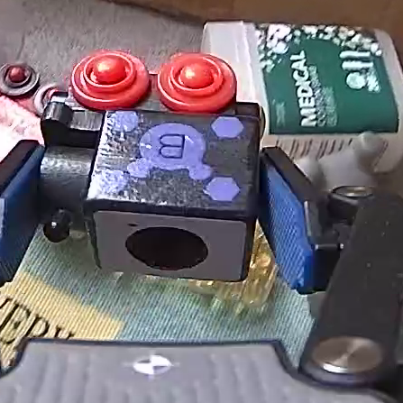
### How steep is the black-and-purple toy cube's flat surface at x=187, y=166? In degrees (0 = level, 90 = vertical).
6°

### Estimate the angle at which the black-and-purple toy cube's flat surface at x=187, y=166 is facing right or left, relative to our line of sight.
left by 1°

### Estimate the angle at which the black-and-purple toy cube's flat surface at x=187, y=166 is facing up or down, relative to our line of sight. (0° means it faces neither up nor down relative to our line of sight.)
up by 37°

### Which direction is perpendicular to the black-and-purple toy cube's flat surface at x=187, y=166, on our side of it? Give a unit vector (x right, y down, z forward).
x=0.00, y=-0.56, z=-0.83

